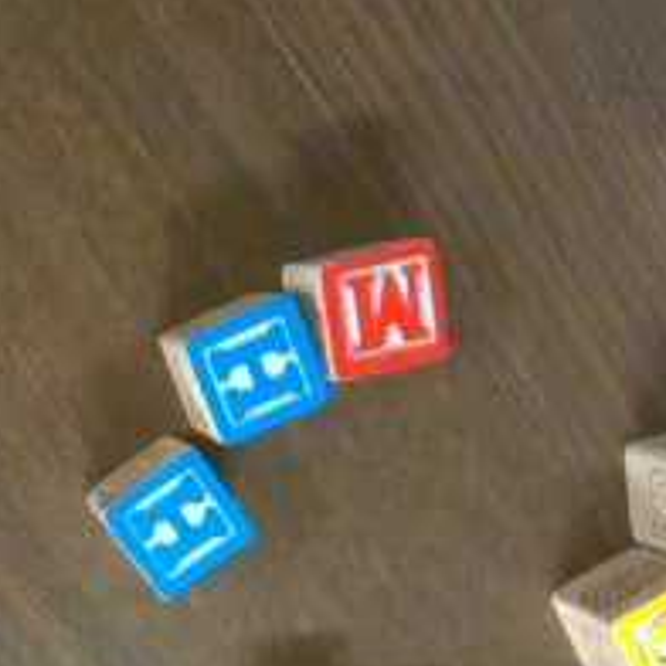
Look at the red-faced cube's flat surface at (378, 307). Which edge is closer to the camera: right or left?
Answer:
Left.
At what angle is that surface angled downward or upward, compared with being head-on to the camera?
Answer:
Down by 2 degrees.
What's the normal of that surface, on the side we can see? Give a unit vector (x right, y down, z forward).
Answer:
x=0.35, y=0.05, z=-0.93
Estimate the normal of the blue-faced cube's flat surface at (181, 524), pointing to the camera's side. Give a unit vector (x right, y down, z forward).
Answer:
x=0.36, y=0.04, z=-0.93
